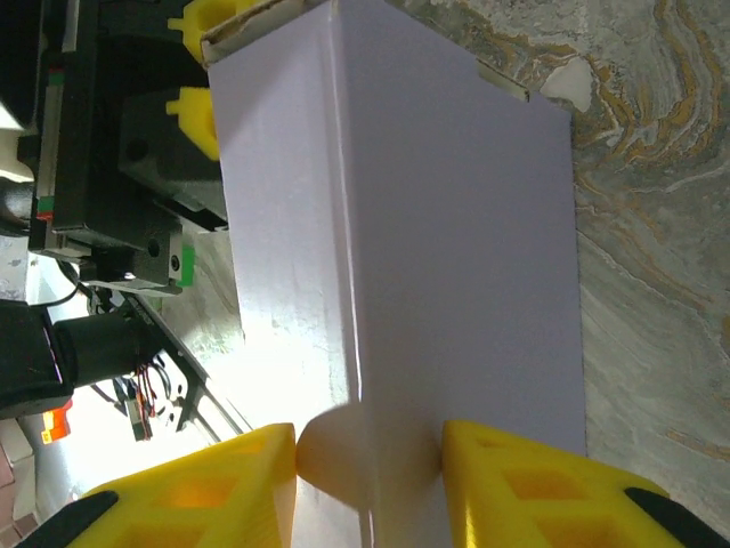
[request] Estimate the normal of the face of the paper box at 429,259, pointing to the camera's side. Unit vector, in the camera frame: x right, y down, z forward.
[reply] (0.75, -0.02, -0.66)
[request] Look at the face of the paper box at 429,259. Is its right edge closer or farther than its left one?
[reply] Farther
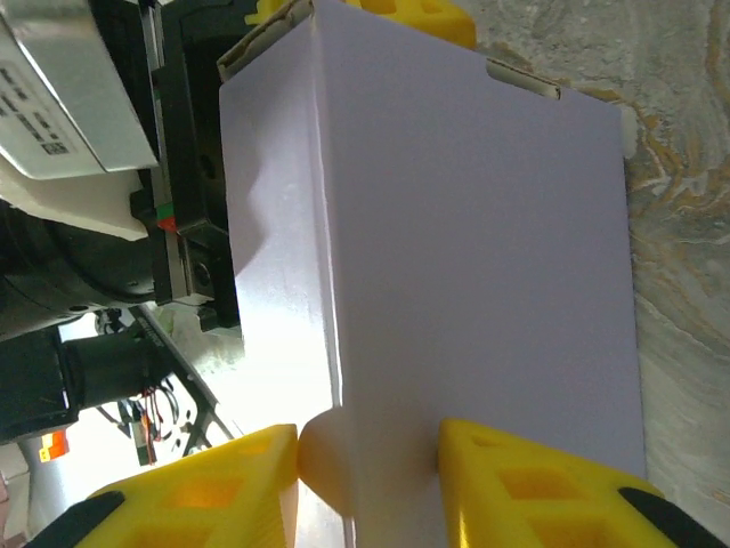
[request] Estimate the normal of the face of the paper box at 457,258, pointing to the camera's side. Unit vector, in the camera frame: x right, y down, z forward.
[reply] (0.64, -0.02, -0.77)
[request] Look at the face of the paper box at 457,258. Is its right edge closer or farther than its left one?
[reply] Farther
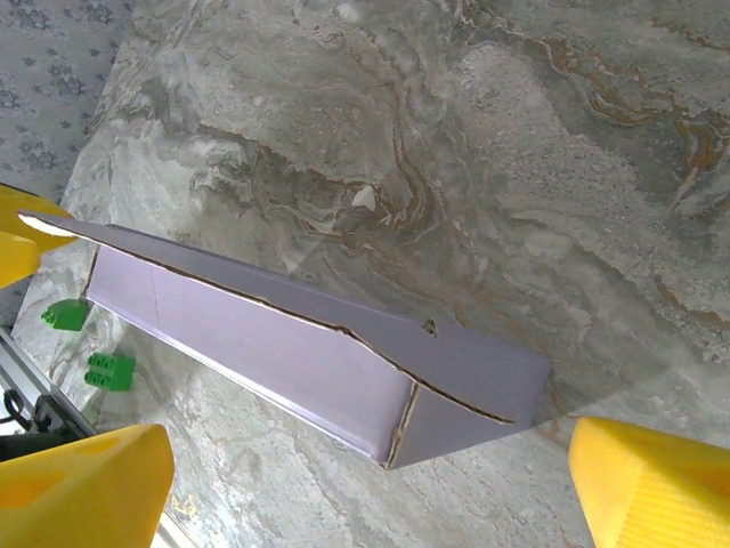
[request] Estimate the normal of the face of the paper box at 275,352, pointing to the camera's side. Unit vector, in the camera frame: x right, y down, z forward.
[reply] (-0.55, -0.16, -0.82)
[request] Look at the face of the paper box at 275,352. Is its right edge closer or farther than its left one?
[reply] Closer
